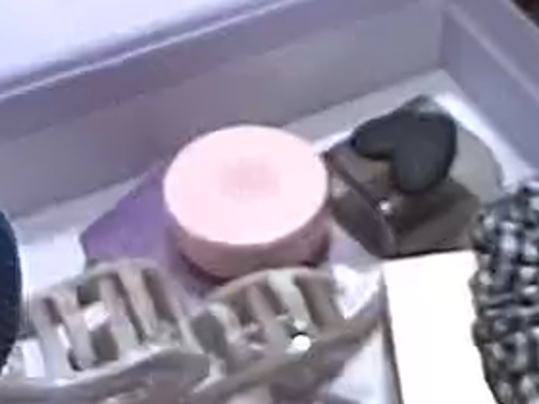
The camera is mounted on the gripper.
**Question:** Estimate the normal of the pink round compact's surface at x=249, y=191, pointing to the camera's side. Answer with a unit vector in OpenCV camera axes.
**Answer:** (-0.08, -0.66, -0.75)

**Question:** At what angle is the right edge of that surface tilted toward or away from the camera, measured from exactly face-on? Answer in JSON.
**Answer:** {"direction": "toward", "degrees": 7}

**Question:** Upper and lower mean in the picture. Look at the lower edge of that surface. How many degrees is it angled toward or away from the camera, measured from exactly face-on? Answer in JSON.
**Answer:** {"direction": "toward", "degrees": 42}

